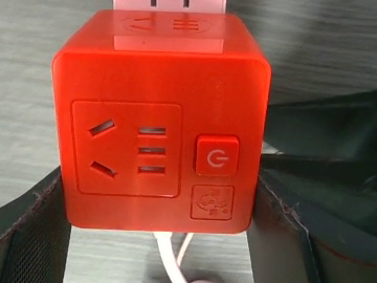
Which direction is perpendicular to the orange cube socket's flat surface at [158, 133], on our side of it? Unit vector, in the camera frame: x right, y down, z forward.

[0.02, 0.42, -0.91]

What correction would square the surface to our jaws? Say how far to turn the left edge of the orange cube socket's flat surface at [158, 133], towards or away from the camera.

Turn it 2 degrees towards the camera

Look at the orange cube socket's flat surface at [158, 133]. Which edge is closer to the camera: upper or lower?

The upper edge

